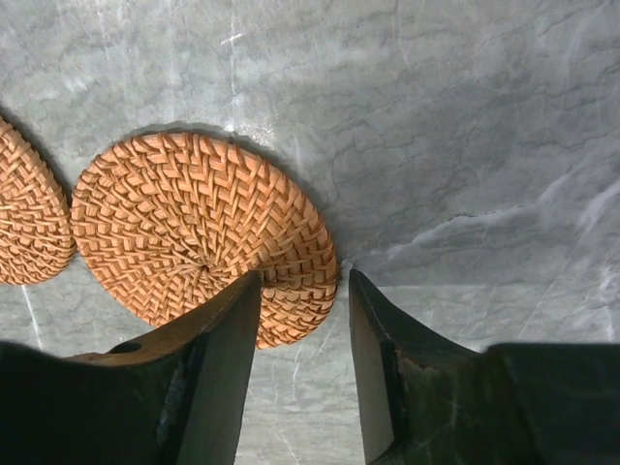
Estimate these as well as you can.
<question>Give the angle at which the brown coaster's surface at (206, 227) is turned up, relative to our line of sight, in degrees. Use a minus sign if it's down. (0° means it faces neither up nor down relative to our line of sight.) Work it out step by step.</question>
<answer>Normal (right, down, forward): [-0.16, 0.56, -0.81]
Result: -36</answer>
